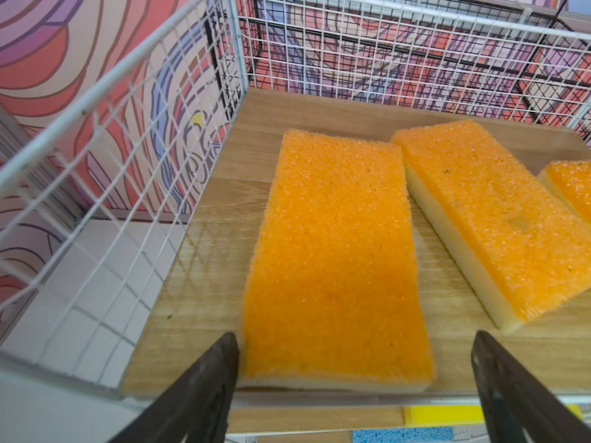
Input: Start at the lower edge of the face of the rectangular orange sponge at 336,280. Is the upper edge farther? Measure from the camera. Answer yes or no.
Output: Yes
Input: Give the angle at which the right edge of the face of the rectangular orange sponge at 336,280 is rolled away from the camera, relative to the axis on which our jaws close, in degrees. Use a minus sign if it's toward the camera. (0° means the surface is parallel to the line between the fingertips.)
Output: 9
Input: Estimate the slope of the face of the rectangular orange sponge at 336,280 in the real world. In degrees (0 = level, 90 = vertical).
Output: 2°
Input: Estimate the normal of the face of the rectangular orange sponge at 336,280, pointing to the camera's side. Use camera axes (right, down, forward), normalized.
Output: x=-0.01, y=-0.56, z=-0.83
